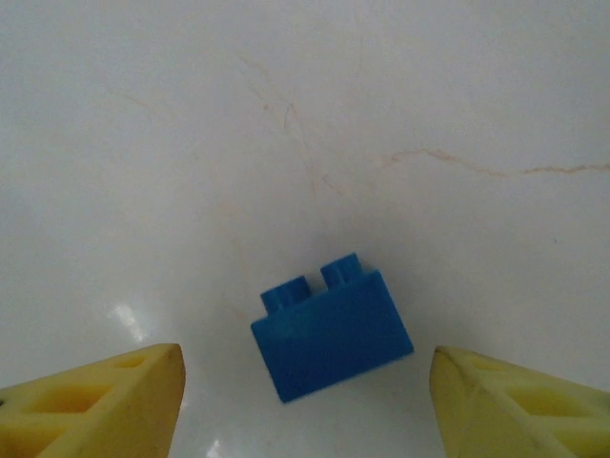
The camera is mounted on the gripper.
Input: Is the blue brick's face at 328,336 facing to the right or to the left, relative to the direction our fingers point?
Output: Left.
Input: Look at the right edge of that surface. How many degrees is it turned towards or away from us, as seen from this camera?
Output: 5° towards.
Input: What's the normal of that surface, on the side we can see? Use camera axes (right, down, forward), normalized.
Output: x=-0.14, y=-0.08, z=-0.99
